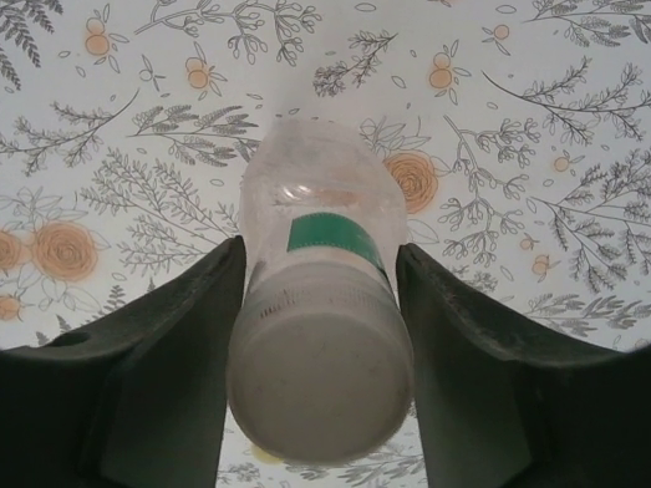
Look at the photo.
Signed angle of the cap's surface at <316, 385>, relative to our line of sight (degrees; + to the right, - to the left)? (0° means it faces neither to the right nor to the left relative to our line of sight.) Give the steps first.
Normal (right, down, forward): [0.01, 0.30, -0.95]
Result: 0
